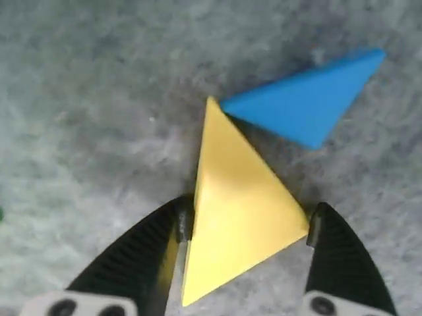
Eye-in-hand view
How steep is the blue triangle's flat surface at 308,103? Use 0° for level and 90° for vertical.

1°

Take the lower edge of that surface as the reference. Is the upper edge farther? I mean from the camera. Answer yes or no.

No

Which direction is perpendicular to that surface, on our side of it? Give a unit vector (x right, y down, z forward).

x=0.02, y=0.53, z=-0.84

